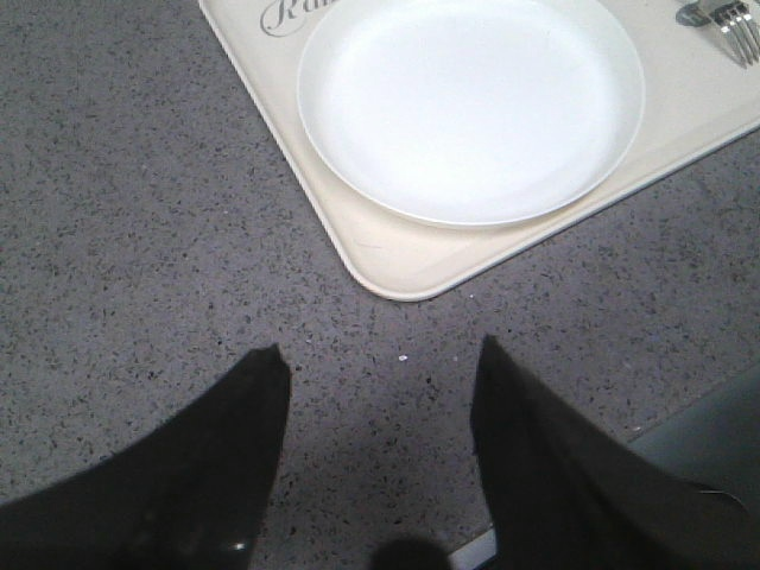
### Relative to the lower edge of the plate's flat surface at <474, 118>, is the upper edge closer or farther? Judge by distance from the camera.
Farther

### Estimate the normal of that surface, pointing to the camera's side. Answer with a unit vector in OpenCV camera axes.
[-0.06, -0.40, -0.91]

